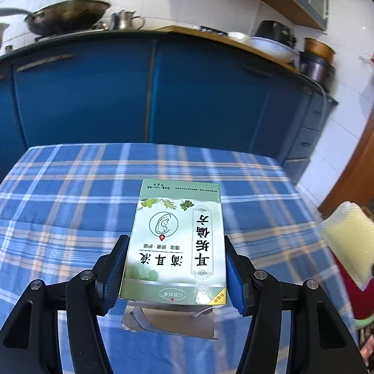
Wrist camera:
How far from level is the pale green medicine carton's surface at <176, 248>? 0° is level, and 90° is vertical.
9 degrees.
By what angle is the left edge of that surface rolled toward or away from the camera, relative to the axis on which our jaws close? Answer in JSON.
{"direction": "away", "degrees": 1}
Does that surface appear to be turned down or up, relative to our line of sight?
Up.
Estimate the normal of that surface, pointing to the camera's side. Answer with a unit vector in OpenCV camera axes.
[0.05, -0.65, -0.76]
